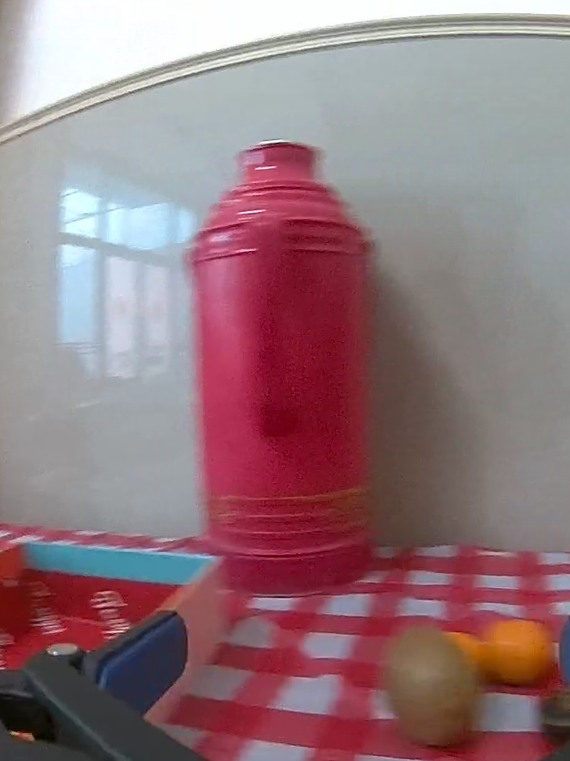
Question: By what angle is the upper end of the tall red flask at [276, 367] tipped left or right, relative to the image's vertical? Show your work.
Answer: Ends: upper [277, 141]; lower [286, 595]
Result: left by 1 deg

